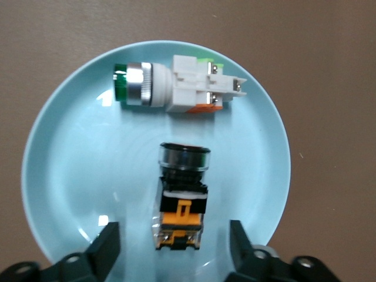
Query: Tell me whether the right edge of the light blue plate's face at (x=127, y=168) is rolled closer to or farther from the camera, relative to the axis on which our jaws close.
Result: Farther
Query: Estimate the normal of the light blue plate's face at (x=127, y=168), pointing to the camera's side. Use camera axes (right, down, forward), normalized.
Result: x=0.24, y=0.03, z=-0.97
